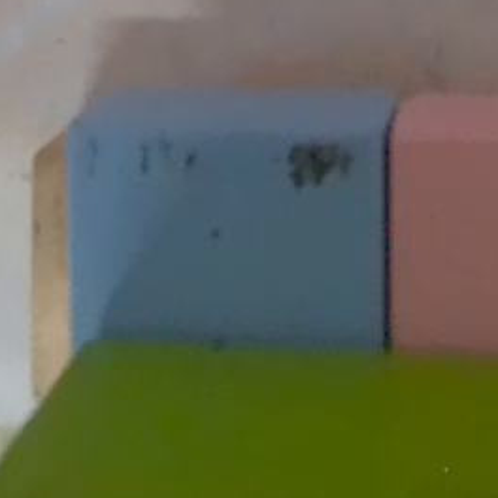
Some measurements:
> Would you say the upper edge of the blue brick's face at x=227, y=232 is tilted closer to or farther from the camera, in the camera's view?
Closer to the camera
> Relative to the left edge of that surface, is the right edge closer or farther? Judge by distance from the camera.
Closer
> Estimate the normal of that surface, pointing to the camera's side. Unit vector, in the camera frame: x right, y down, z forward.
x=-0.18, y=0.27, z=-0.95
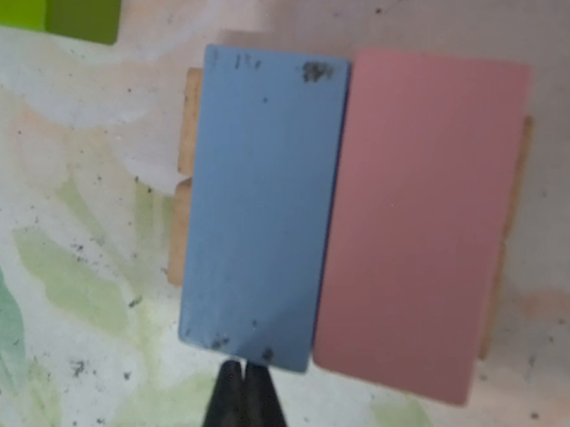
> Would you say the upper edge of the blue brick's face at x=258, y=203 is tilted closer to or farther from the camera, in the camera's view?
Closer to the camera
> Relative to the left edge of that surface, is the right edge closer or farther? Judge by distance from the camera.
Closer
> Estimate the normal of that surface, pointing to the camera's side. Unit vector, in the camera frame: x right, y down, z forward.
x=-0.15, y=0.25, z=-0.96
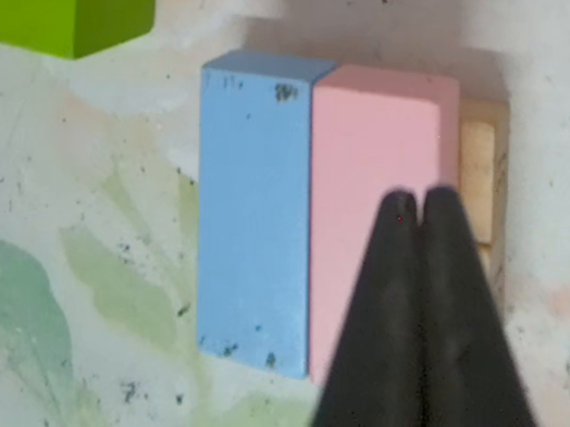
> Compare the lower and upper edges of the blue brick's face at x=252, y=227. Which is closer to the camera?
The upper edge
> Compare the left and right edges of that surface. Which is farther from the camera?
The left edge
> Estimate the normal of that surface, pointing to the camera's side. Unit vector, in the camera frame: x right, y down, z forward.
x=-0.48, y=0.38, z=-0.79
